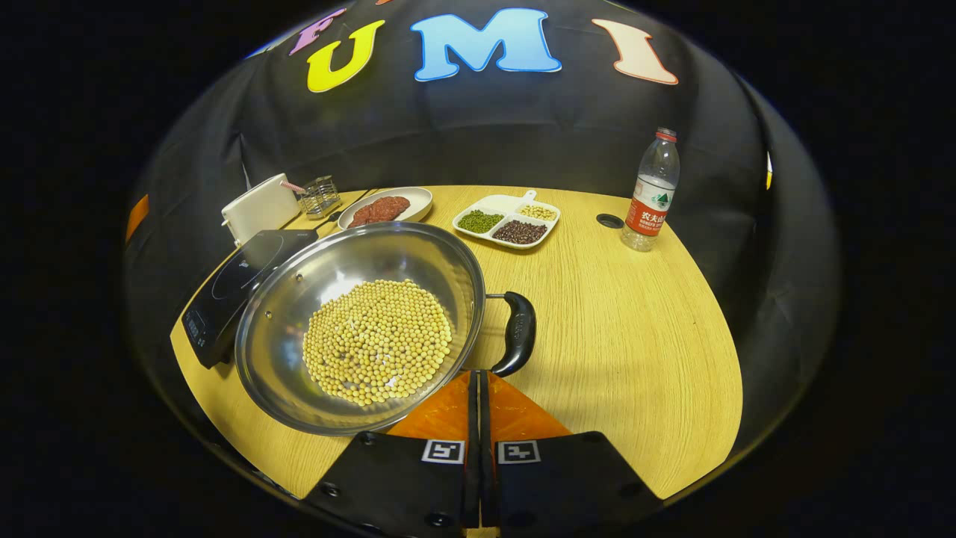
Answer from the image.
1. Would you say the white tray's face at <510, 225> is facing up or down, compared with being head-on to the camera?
Up
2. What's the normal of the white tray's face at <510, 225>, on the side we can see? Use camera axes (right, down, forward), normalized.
(-0.09, -0.71, -0.70)
